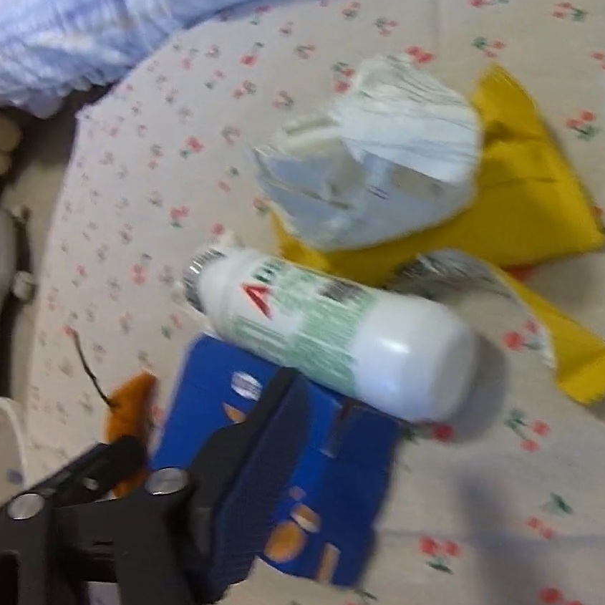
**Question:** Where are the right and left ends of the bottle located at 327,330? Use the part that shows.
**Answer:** 472,383 and 186,270

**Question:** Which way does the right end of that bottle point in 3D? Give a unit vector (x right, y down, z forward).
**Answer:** [0.75, 0.28, -0.60]

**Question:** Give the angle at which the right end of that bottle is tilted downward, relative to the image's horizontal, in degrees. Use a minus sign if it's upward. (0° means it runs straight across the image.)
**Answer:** 22

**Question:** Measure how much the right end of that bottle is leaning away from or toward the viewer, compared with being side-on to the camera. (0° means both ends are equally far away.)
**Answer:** 37° toward

